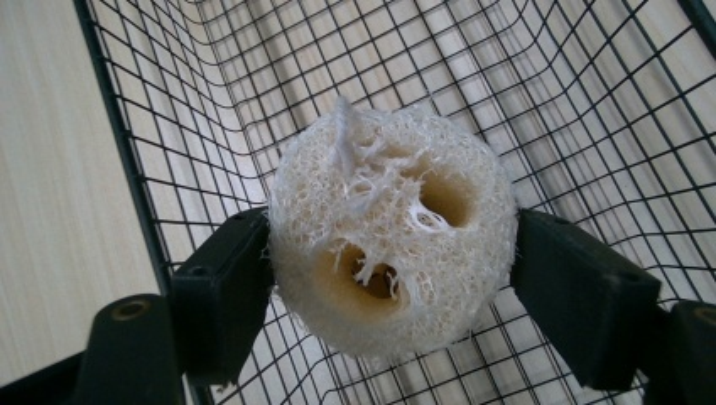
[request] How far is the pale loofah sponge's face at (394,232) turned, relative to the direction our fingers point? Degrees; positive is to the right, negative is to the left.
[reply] -4
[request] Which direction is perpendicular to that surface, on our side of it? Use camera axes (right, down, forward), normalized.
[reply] [-0.05, 0.06, -1.00]
